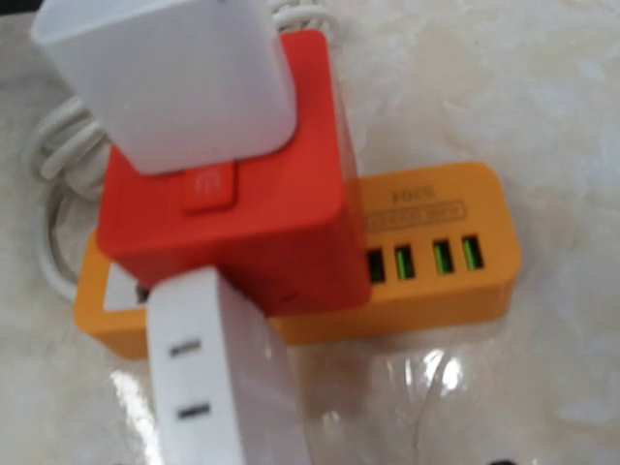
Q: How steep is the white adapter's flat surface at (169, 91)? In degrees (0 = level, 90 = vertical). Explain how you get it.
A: Normal (right, down, forward): (0.08, 0.83, -0.55)
Up: (-0.20, -0.51, -0.84)
Result: 89°
